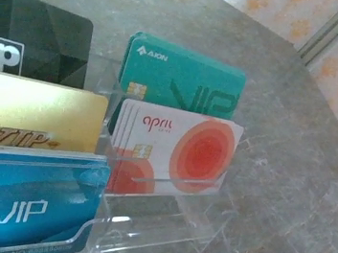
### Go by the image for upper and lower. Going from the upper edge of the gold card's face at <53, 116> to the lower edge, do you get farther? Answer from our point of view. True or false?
True.

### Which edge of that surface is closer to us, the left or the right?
Left.

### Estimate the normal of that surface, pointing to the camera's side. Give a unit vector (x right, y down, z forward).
(0.54, 0.40, -0.74)

